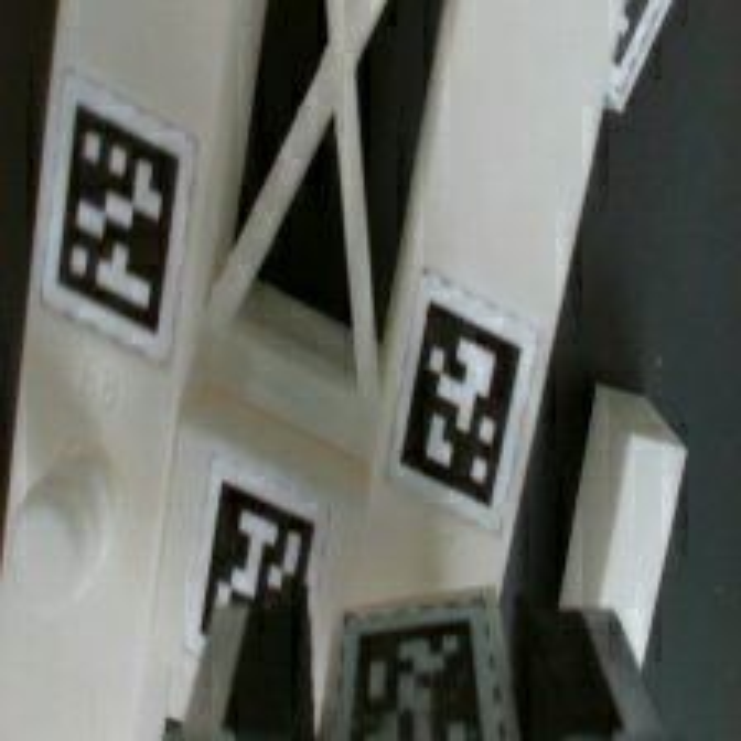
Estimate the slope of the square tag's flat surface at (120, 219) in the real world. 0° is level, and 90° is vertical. 5°.
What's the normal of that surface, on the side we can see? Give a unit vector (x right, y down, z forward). (0.00, 0.22, -0.98)
